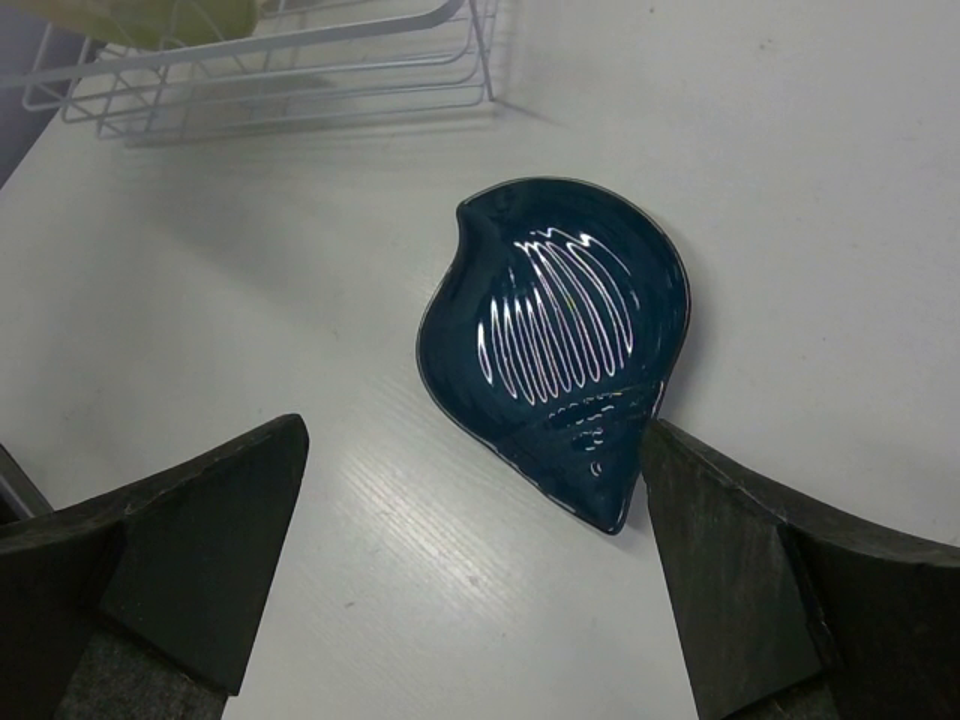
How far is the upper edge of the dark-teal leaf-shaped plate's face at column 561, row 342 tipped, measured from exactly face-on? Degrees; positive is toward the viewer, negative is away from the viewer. -14
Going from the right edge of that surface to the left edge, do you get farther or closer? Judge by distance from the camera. farther
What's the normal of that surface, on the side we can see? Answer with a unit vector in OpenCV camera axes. [-0.33, -0.21, -0.92]
